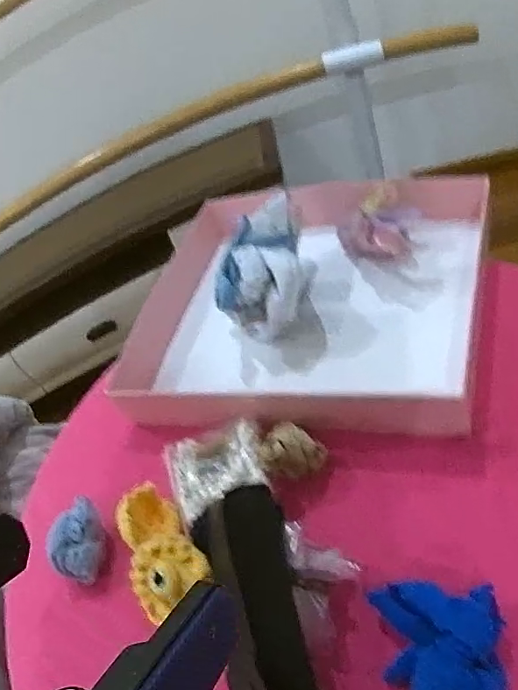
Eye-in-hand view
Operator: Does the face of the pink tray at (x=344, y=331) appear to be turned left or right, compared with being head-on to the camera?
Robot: Left
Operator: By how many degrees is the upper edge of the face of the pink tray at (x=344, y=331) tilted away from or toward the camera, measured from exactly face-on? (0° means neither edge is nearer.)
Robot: Away by 42 degrees
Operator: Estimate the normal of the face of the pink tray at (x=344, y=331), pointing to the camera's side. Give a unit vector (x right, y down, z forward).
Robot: [-0.38, -0.62, -0.68]
